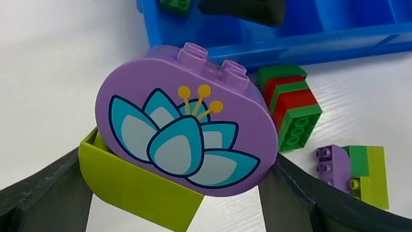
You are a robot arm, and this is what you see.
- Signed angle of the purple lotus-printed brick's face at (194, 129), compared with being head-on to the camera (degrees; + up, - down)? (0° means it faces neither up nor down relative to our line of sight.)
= -23
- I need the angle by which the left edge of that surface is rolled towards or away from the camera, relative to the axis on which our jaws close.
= 5 degrees away from the camera.
